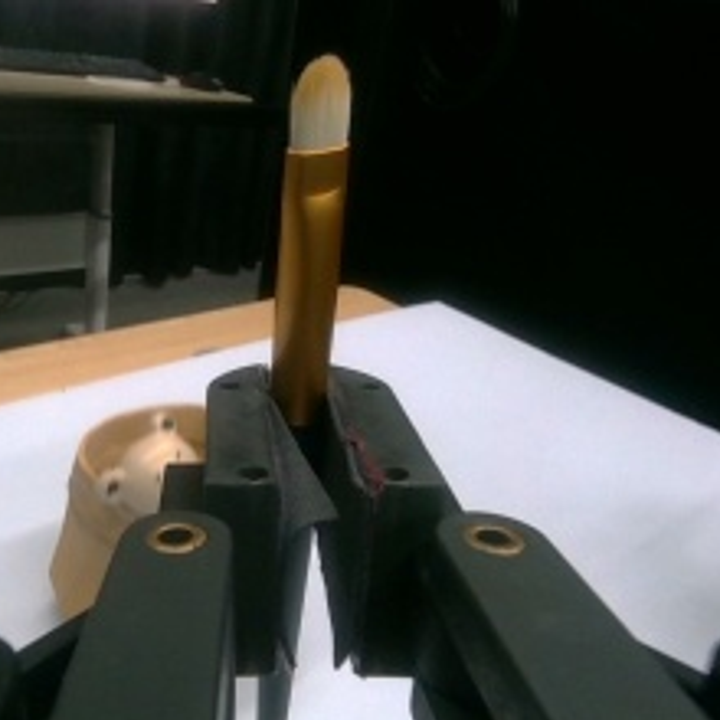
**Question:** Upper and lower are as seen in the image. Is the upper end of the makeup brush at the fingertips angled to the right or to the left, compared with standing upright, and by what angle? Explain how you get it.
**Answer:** Ends: upper <327, 56>; lower <297, 427>
Axis, lower to upper (right, down, forward): x=0.10, y=-0.95, z=-0.30
Up: x=0.22, y=-0.88, z=-0.41
Result: Left by 7 degrees

